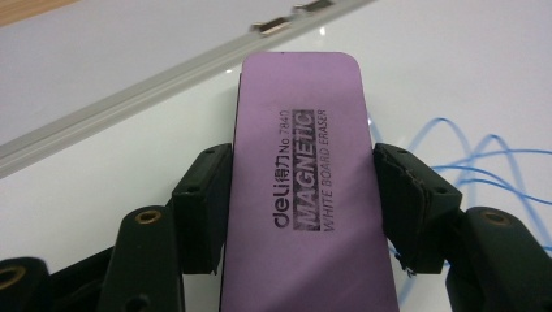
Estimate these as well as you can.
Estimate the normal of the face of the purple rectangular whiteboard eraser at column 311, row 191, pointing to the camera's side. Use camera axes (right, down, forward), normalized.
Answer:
(0.01, -0.43, -0.90)
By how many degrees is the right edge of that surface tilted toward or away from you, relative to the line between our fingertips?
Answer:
1 degree away
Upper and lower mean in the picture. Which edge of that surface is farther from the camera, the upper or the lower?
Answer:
upper
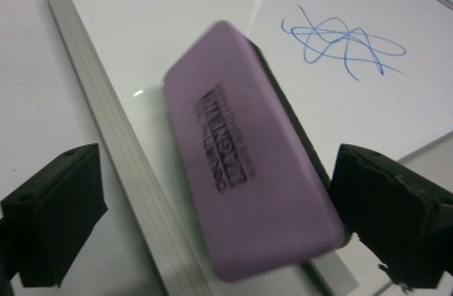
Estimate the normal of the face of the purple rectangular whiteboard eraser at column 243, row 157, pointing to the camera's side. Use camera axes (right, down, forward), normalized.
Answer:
(-0.59, -0.18, -0.79)
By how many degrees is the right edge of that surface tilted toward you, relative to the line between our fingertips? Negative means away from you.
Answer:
43
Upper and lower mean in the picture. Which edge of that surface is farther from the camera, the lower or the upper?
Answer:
upper
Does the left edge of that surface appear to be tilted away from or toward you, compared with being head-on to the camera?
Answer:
away
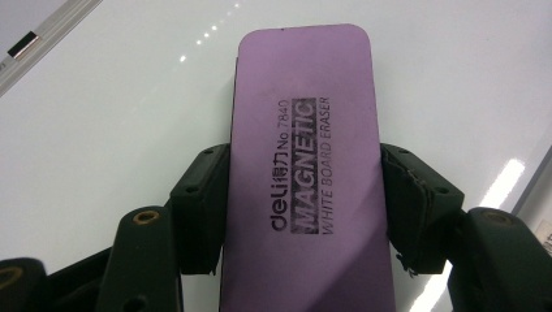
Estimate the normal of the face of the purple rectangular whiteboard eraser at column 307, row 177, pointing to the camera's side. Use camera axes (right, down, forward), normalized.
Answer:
(-0.09, -0.29, -0.95)
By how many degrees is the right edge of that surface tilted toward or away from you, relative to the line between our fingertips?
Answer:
5 degrees toward
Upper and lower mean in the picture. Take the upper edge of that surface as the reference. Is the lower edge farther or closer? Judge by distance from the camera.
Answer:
closer
